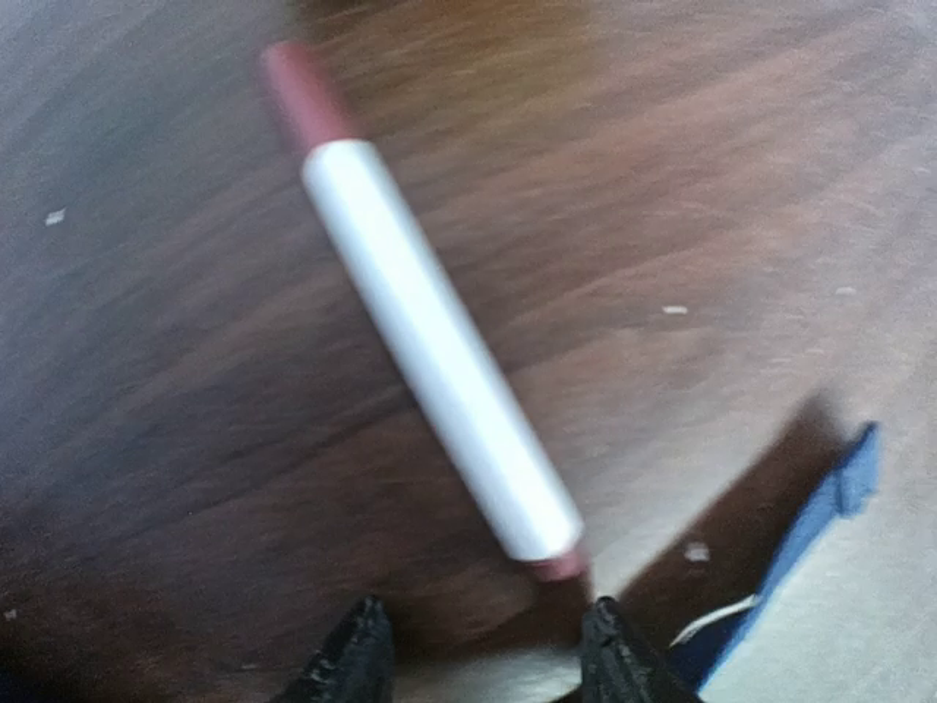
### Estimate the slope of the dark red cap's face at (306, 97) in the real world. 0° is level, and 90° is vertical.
0°.

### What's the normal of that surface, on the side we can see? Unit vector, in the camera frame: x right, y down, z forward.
[0.00, -0.02, -1.00]

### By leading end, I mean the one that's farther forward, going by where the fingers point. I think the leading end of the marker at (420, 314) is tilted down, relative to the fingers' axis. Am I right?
No.

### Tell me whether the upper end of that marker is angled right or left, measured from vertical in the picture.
Left.

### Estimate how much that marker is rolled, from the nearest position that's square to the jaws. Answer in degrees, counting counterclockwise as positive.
31

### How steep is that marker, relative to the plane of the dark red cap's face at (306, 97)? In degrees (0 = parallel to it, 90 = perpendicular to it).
1°.

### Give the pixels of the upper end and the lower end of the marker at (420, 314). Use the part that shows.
(278, 43) and (568, 581)

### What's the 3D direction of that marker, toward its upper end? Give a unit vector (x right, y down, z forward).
[-0.48, -0.88, 0.01]

